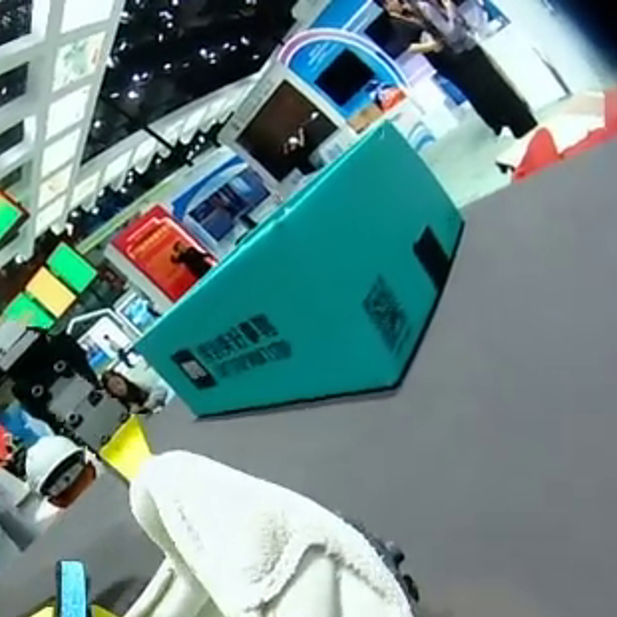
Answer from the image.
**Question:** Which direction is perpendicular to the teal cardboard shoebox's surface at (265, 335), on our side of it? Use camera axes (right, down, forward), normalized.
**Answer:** [-0.49, 0.57, -0.66]

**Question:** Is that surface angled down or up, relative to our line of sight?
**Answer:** down

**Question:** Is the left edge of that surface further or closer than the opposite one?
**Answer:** further

